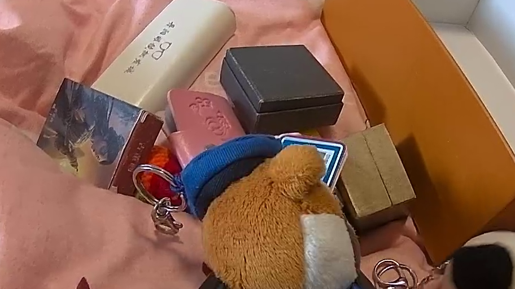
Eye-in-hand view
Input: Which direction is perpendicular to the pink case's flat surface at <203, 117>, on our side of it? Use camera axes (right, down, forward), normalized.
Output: x=0.66, y=-0.55, z=-0.51
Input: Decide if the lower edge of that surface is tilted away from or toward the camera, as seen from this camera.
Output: toward
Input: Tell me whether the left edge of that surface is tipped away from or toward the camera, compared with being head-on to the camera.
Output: toward
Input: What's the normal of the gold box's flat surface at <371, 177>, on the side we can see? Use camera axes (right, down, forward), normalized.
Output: x=-0.21, y=-0.34, z=-0.92
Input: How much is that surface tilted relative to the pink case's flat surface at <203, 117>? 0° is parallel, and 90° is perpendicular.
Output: 58 degrees
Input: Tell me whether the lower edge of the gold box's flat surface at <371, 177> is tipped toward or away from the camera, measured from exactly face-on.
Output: toward
